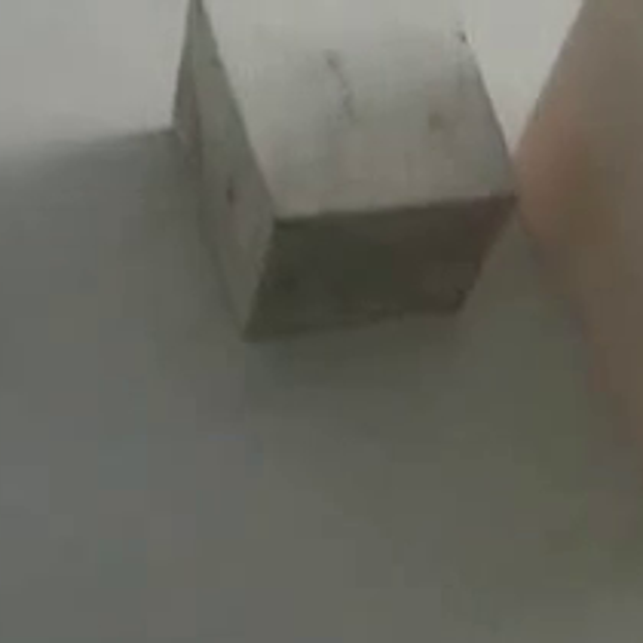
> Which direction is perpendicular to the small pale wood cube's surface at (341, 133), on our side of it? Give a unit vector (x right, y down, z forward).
[0.16, -0.45, -0.88]
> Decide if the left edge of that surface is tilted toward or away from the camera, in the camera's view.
Toward the camera
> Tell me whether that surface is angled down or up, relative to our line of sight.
Up
